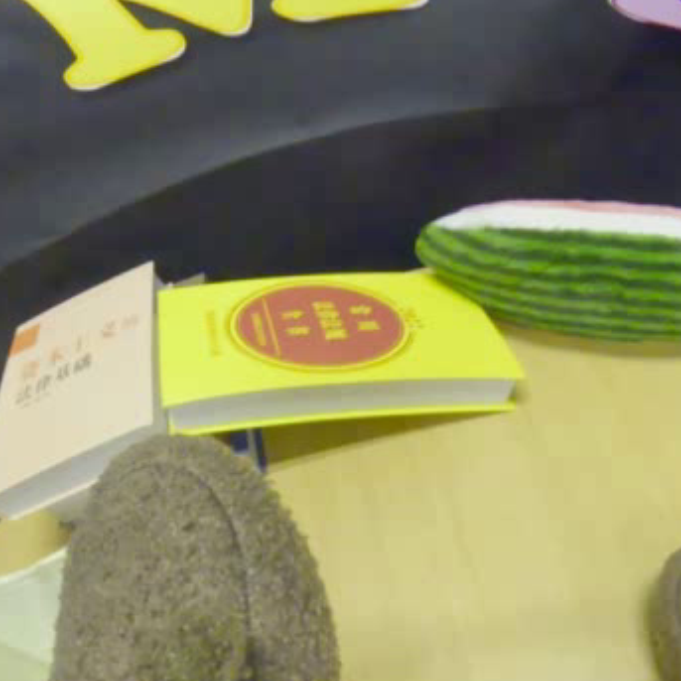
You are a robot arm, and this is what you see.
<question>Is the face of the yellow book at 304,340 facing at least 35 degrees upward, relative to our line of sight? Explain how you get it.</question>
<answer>Normal (right, down, forward): (0.06, -0.81, -0.59)
Result: yes</answer>
